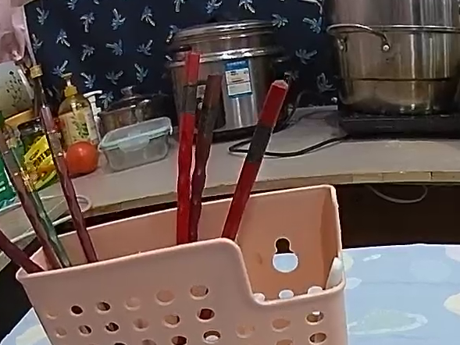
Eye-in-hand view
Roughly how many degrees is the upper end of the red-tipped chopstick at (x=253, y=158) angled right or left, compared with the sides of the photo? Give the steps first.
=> Ends: upper (x=282, y=80); lower (x=227, y=238)
Result: Right by 19 degrees
